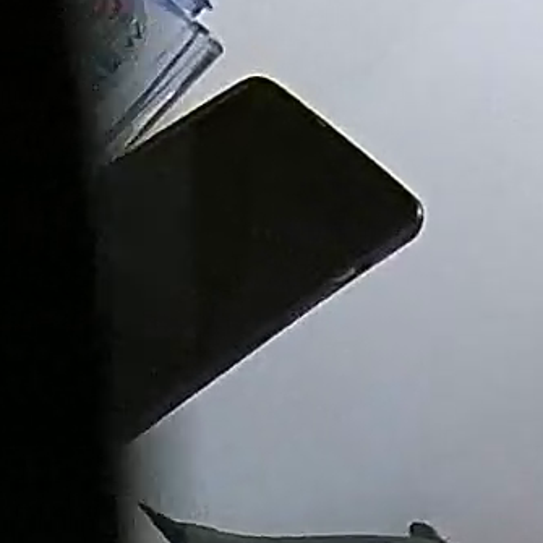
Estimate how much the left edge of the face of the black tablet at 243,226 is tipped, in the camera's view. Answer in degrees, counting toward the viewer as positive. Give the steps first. Normal (right, down, forward): x=0.06, y=-0.43, z=-0.90
Result: 2
